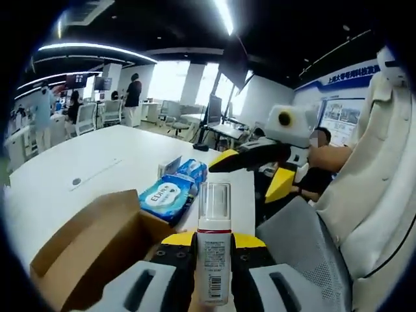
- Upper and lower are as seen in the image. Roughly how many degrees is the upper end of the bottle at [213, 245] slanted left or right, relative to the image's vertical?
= right by 1°
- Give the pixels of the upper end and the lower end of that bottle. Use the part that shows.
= [214, 182] and [213, 305]
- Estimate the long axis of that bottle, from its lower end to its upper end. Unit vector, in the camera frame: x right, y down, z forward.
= x=0.03, y=-0.92, z=0.39
